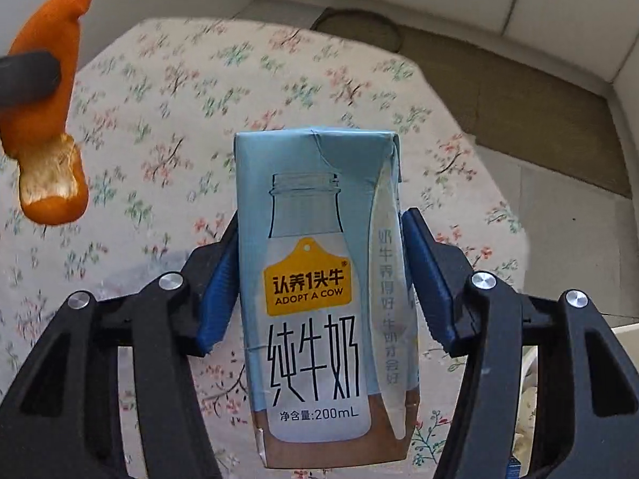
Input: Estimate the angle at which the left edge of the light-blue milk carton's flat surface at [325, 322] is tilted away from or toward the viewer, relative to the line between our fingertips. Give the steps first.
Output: Normal (right, down, forward): (0.15, -0.07, -0.99)
Line between the fingertips: (1.00, 0.01, -0.02)
Result: Toward by 10 degrees
